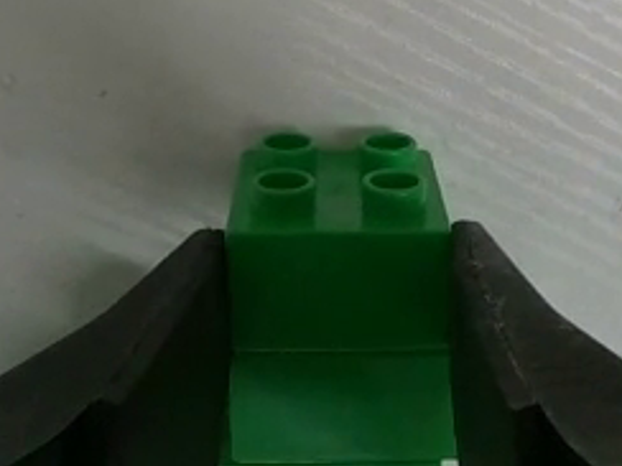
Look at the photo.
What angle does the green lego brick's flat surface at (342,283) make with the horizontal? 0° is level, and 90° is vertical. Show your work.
Normal (right, down, forward): x=0.01, y=0.45, z=-0.89
Up: x=-0.01, y=0.44, z=-0.90
Result: 1 degree
